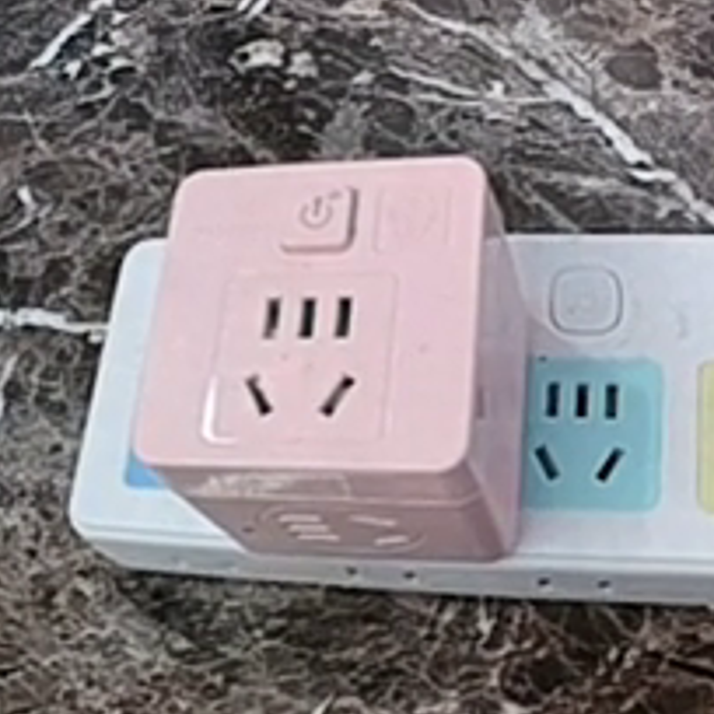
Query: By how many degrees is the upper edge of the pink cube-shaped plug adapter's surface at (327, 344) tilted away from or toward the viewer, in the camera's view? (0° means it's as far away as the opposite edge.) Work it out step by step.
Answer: Normal (right, down, forward): (-0.24, -0.39, -0.89)
Result: 24 degrees away from the viewer
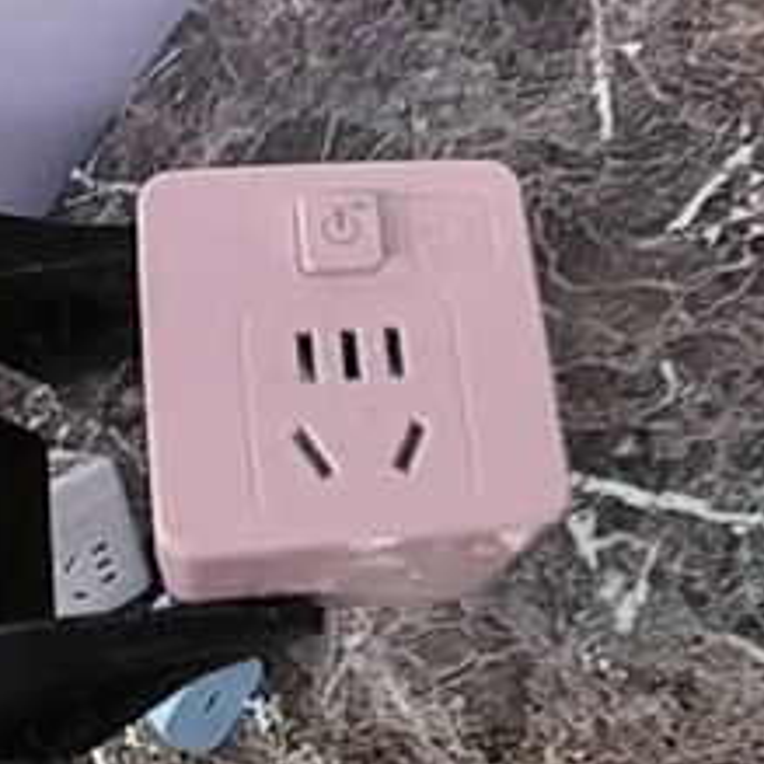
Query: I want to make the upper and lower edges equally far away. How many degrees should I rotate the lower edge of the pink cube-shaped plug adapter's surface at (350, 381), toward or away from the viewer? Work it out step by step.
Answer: Normal (right, down, forward): (0.13, -0.33, -0.93)
Result: turn it 20 degrees away from the viewer
